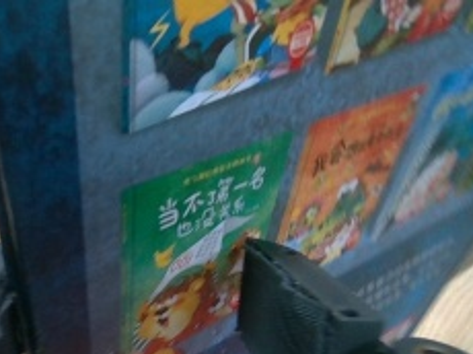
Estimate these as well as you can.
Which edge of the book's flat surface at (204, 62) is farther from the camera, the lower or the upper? The lower edge
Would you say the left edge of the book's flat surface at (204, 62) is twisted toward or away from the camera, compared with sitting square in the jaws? Toward the camera
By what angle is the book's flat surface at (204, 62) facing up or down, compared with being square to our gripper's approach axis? 16 degrees down
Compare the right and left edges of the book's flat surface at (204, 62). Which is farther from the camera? The right edge
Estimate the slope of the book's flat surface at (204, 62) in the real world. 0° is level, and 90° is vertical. 79 degrees
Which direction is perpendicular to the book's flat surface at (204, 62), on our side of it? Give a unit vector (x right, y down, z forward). x=0.70, y=0.39, z=-0.60
